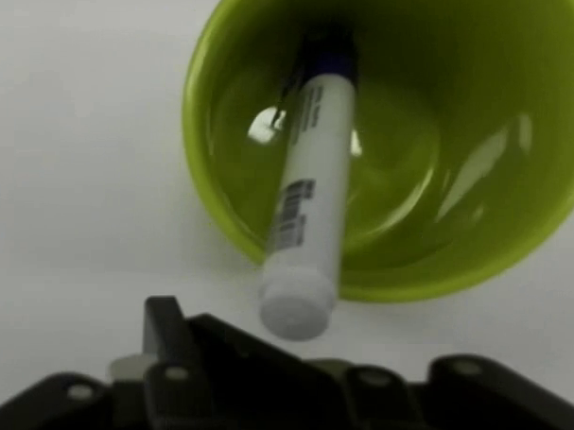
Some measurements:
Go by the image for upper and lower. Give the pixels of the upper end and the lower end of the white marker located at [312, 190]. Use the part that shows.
[334, 32] and [291, 339]

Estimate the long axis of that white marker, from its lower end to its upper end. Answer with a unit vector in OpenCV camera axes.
[0.10, -0.63, 0.77]

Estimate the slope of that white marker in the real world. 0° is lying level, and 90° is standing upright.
48°

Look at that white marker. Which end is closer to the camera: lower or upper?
Lower

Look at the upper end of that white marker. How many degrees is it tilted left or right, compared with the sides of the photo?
Right by 8°

